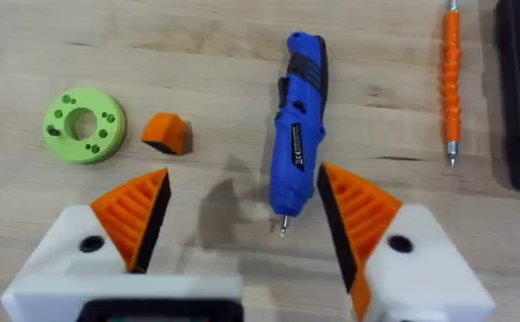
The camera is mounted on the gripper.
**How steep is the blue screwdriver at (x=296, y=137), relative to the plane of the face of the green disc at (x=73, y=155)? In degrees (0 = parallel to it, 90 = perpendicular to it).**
3 deg

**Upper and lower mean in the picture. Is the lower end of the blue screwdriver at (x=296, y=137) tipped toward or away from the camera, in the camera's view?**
toward

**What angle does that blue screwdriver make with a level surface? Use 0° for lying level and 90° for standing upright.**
3 deg

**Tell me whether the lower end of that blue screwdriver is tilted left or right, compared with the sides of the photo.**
left

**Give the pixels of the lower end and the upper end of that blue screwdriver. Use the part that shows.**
(x=282, y=236) and (x=311, y=32)

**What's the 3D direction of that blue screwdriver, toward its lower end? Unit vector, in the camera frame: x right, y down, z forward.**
(-0.16, 0.97, -0.18)

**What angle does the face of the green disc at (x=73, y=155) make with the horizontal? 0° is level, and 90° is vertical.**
0 deg

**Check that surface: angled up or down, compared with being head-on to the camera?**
up

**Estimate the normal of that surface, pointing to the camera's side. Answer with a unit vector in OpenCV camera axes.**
(0.04, -0.13, -0.99)

